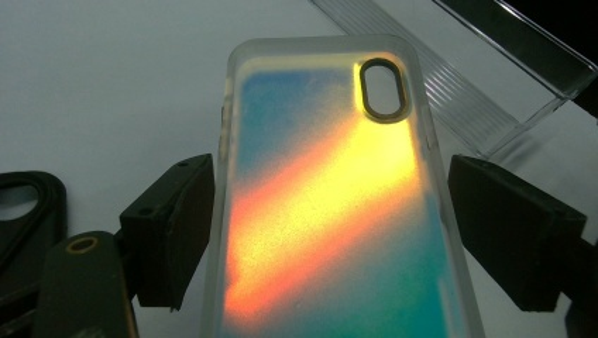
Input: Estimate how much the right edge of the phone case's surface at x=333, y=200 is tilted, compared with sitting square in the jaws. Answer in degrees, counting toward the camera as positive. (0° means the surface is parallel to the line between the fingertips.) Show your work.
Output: Normal (right, down, forward): (-0.07, -0.34, -0.94)
Line between the fingertips: (1.00, 0.00, 0.00)
Result: 4
